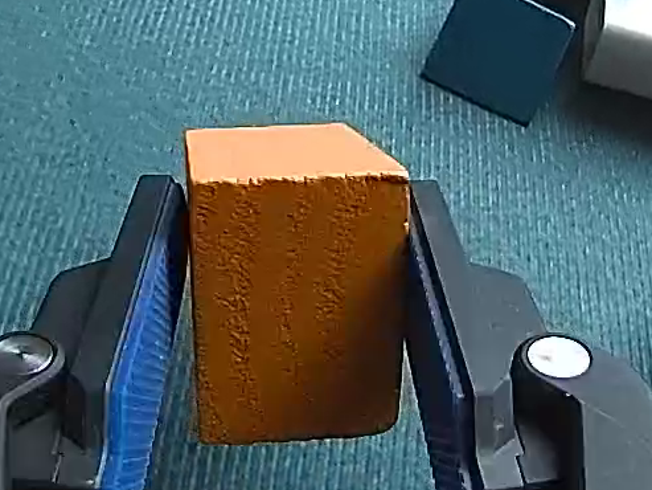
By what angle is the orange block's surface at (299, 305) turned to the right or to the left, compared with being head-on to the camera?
8° right
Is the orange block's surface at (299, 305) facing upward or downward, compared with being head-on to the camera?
down
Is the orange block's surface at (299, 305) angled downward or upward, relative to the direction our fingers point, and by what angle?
16° up
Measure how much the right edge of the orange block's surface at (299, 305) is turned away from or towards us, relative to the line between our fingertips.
5° away
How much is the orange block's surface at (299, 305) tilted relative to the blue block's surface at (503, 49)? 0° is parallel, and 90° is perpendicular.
22°
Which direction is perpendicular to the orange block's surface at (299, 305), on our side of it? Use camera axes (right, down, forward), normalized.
(0.16, 0.31, -0.94)
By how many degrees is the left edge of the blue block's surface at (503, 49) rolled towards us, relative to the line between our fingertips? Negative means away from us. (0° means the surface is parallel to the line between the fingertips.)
-16
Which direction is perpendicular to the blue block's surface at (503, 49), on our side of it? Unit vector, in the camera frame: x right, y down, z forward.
(-0.21, 0.23, -0.95)
